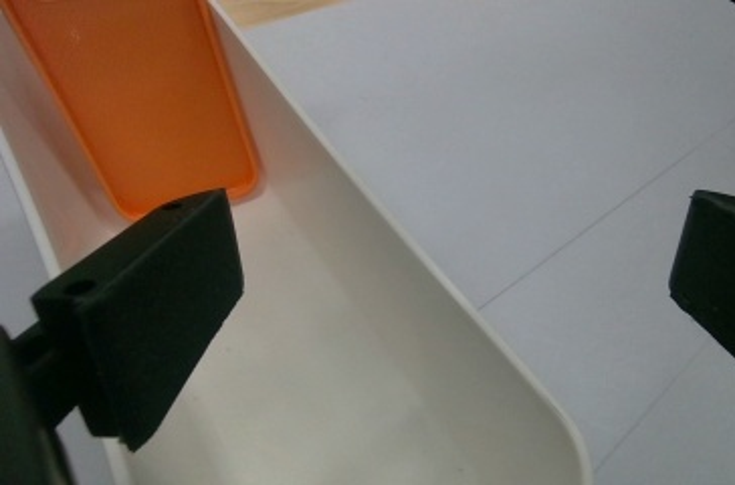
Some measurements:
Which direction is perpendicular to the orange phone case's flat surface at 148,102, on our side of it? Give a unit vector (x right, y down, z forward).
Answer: (0.34, 0.44, -0.83)
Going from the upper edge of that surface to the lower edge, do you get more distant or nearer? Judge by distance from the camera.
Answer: more distant
